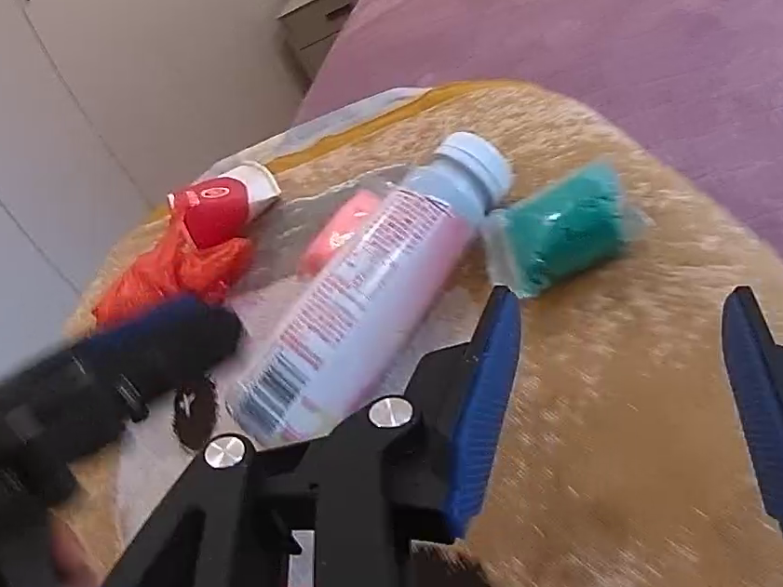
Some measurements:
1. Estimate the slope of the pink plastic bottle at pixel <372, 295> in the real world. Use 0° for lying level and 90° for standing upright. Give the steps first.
Ends: upper <496, 149>; lower <258, 443>
Axis, lower to upper (right, down, forward): (0.62, -0.75, 0.22)
Up: (-0.51, -0.57, -0.64)
Result: 1 degree.
